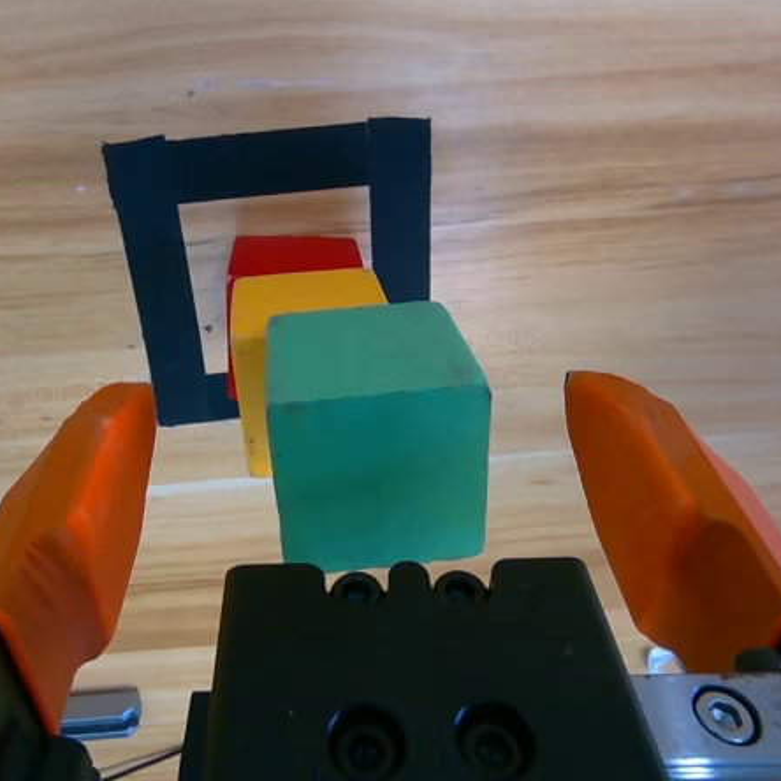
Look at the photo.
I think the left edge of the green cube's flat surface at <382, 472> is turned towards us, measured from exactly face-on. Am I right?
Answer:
Yes
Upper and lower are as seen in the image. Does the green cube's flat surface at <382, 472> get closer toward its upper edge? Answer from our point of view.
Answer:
Yes
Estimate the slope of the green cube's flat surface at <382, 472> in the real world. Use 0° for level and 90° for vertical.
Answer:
2 degrees
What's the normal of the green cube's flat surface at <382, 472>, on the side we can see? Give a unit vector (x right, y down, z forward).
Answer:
x=0.13, y=0.46, z=-0.88
